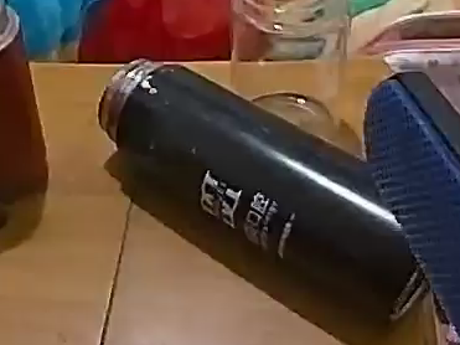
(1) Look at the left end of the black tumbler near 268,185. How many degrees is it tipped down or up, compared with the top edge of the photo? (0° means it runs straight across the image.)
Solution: Up by 34 degrees.
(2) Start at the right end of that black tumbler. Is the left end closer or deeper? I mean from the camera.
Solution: Deeper.
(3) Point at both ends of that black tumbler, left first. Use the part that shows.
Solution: 112,76 and 426,287
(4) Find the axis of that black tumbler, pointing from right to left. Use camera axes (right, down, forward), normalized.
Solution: [-0.74, -0.53, 0.42]
